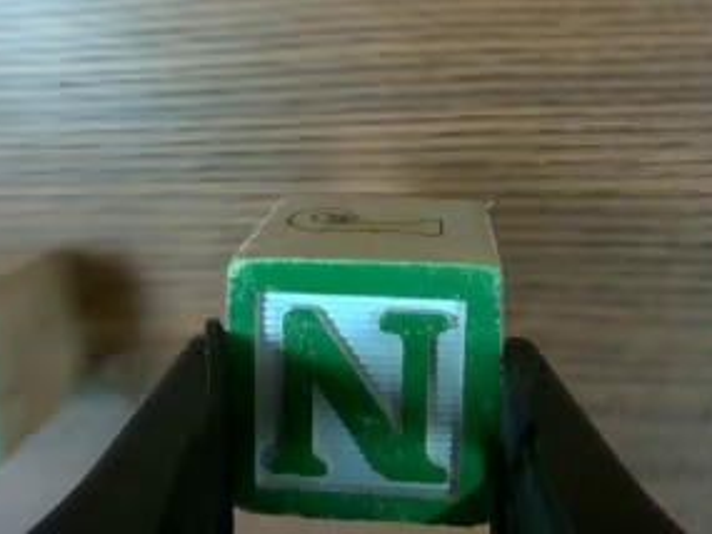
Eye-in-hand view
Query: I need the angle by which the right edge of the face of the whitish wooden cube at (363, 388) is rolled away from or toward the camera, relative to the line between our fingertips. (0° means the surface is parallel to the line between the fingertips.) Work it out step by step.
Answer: Normal (right, down, forward): (-0.10, 0.24, -0.96)
Line between the fingertips: (1.00, 0.01, -0.02)
Result: Toward the camera by 4°
